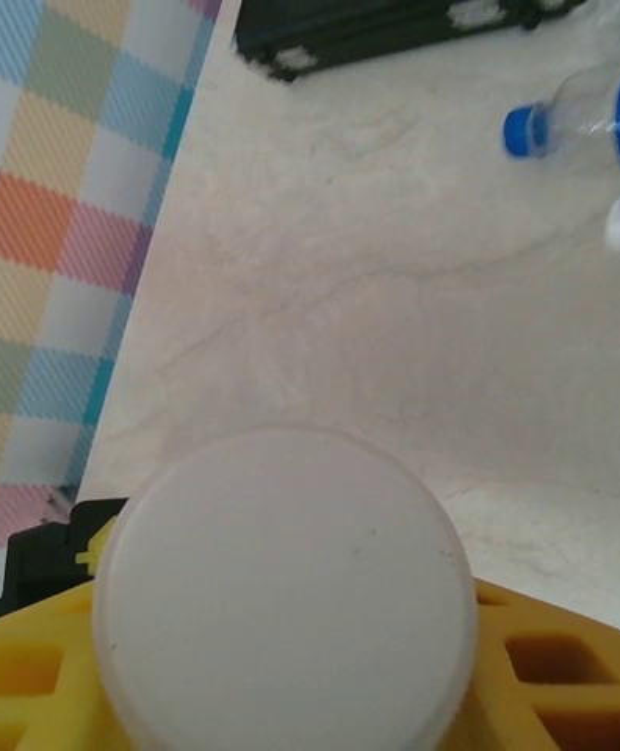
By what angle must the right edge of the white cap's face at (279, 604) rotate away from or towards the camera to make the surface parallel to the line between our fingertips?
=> turn it towards the camera by 1°
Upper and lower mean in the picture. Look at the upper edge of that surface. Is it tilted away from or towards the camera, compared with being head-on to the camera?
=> away from the camera
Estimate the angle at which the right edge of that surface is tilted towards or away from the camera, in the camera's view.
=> away from the camera by 1°
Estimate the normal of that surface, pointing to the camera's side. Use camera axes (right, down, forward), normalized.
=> x=0.05, y=-0.60, z=-0.80
